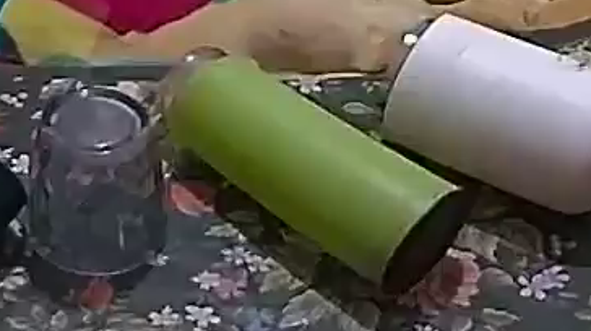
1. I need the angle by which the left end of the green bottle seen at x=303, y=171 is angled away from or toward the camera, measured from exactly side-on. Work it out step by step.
Ends: left x=172, y=73; right x=438, y=261
Axis, right to left (right, down, forward): (-0.70, -0.54, 0.46)
Result: Away by 28°
